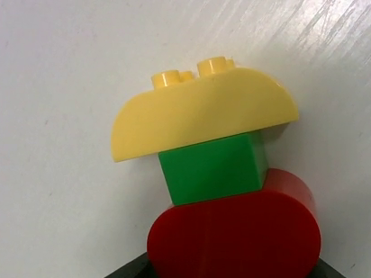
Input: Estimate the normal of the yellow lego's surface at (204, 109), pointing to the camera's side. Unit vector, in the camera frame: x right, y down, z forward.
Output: x=-0.28, y=0.10, z=-0.96
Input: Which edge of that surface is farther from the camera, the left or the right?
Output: Left
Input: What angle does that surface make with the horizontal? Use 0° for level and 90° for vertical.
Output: 4°
